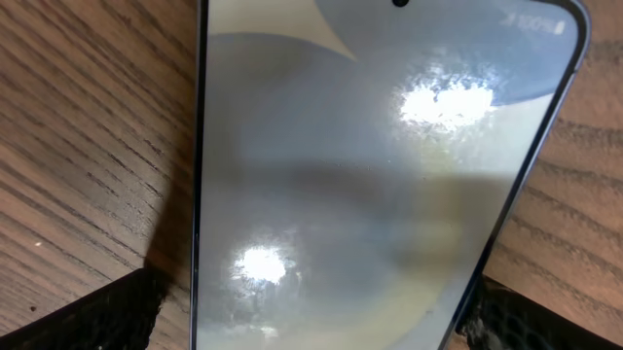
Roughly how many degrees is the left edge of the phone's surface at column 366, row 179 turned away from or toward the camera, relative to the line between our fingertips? away from the camera by 1°
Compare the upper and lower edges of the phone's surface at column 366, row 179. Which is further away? the lower edge
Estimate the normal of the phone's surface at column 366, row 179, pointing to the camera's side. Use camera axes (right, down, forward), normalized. [-0.02, 0.38, -0.93]
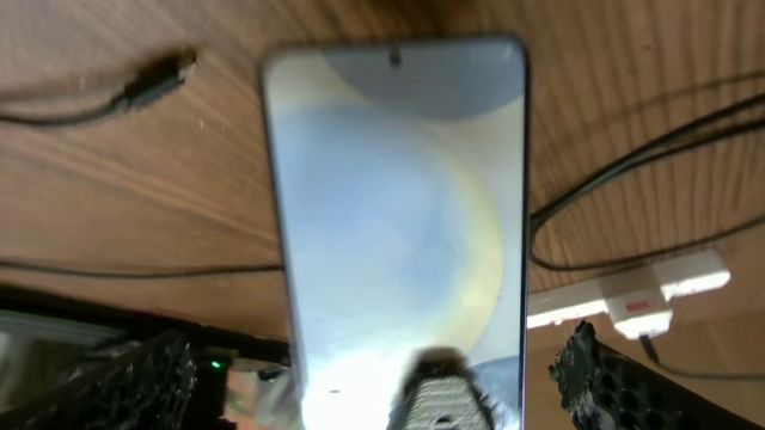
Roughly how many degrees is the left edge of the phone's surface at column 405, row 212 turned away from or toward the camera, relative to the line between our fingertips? toward the camera by 2°
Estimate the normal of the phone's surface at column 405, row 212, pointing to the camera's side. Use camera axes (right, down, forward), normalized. [0.02, 0.24, -0.97]
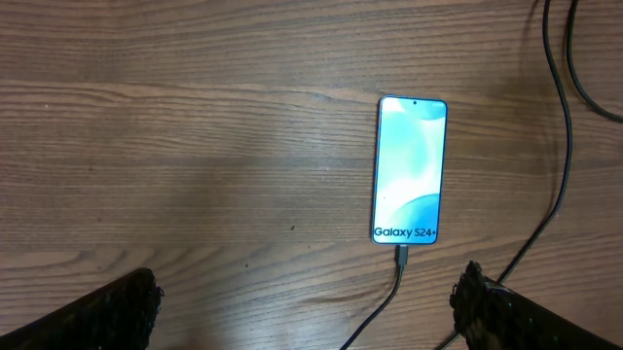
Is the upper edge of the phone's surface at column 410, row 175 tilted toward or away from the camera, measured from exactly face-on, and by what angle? toward the camera by 5°
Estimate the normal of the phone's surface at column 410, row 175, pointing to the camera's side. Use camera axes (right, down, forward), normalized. [0.11, 0.07, -0.99]
